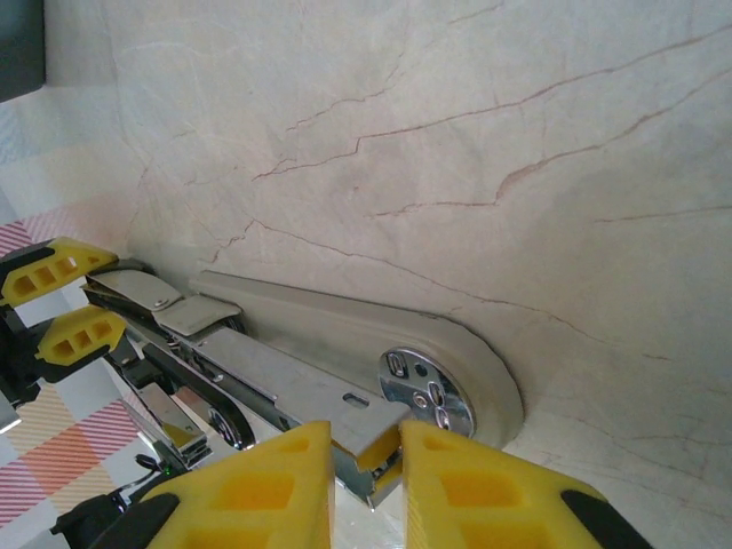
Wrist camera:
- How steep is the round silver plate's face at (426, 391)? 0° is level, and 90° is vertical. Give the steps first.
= Normal (right, down, forward): x=-0.70, y=0.40, z=-0.59
Up: x=-0.68, y=0.43, z=-0.59
Result: 2 deg
